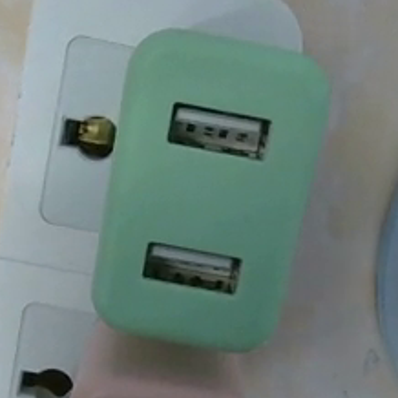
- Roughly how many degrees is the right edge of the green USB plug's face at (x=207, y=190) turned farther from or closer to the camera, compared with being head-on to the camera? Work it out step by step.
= Normal (right, down, forward): (-0.01, 0.15, -0.99)
Result: 0 degrees.
